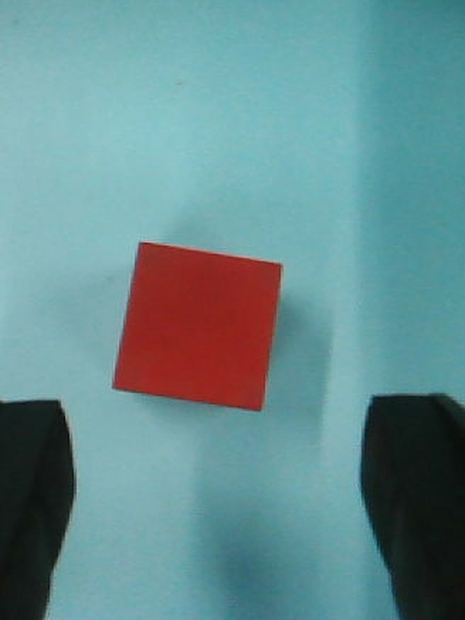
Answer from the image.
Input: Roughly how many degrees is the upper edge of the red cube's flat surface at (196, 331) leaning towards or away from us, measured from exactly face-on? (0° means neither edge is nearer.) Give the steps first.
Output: Normal (right, down, forward): x=0.10, y=-0.10, z=-0.99
Result: 4 degrees away from us.
